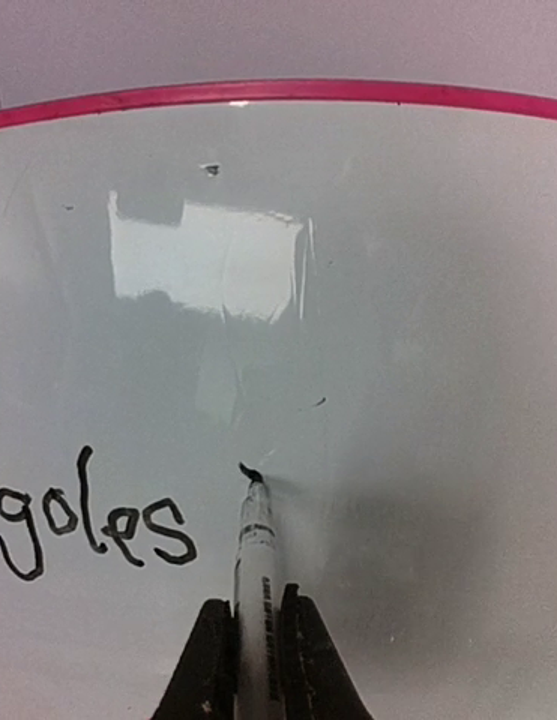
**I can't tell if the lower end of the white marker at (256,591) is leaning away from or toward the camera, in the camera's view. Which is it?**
Toward.

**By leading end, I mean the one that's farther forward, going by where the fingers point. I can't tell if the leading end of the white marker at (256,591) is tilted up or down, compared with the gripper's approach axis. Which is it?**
Down.

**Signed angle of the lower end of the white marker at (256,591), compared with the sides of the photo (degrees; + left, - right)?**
0

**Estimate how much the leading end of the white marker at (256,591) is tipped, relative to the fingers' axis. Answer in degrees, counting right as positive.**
0

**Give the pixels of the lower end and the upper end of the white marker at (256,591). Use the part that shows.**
(257,719) and (255,464)

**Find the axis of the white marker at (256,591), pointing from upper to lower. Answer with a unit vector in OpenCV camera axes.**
(0.04, 0.21, -0.98)

